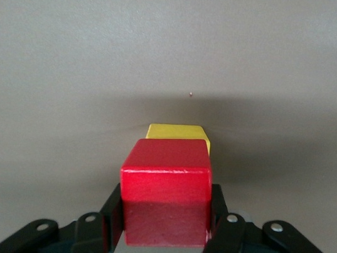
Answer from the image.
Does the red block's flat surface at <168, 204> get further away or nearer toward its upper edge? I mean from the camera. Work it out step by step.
Normal (right, down, forward): (-0.06, 0.25, -0.97)
Result: nearer

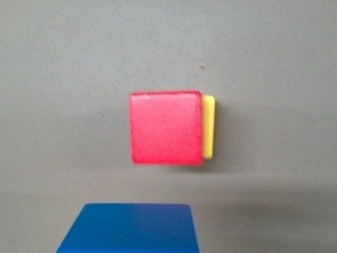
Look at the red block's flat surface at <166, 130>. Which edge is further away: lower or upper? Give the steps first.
Normal (right, down, forward): (-0.16, 0.16, -0.97)
Result: the lower edge

